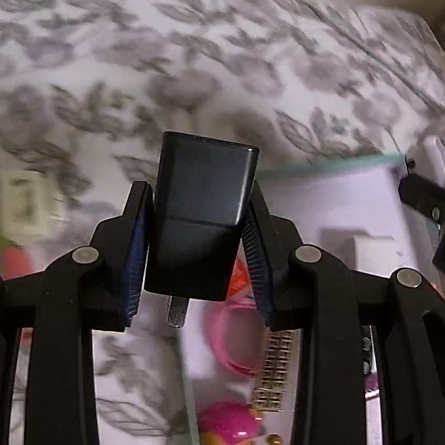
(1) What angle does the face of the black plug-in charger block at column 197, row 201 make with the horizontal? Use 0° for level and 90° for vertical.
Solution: 25 degrees
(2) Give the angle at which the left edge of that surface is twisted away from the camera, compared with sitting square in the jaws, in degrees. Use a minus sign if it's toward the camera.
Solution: 2
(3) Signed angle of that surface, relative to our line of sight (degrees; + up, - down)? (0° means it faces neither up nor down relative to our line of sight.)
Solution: -5
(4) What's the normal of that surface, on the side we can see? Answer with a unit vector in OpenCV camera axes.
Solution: [0.06, 0.15, -0.99]
